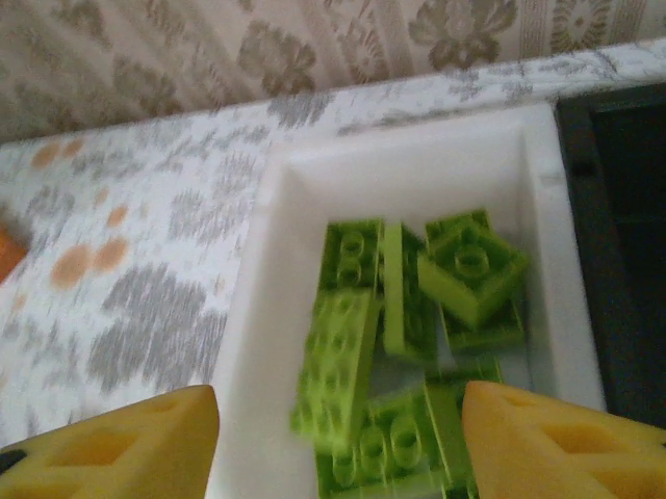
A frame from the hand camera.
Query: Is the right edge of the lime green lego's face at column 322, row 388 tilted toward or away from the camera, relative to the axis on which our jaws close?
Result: toward the camera
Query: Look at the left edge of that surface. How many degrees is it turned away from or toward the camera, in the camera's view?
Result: 36° away from the camera
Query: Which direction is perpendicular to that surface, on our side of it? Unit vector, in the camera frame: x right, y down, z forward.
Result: [-0.57, -0.35, -0.74]
